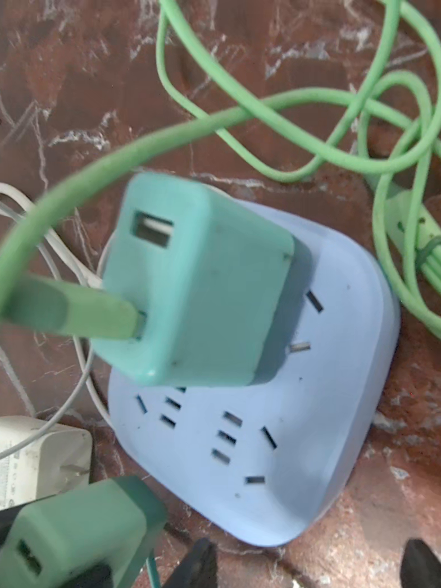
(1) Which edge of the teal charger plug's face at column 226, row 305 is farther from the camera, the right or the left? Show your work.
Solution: Normal (right, down, forward): x=0.65, y=0.31, z=-0.69
Result: The right edge
